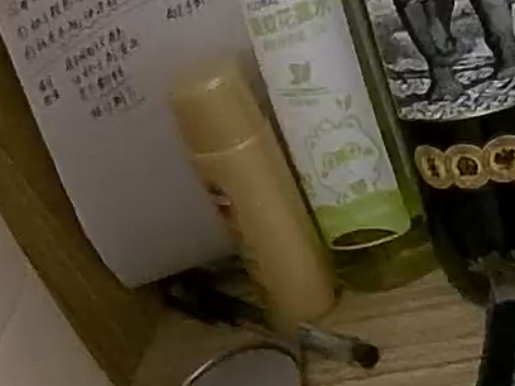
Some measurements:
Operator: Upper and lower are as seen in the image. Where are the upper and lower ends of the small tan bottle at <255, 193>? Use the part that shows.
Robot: <199, 68> and <320, 316>
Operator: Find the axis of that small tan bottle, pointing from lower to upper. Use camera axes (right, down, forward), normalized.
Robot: x=-0.47, y=-0.81, z=-0.36
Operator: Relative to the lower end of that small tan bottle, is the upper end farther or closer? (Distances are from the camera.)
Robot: Closer
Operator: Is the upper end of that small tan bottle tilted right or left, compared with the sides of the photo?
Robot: Left
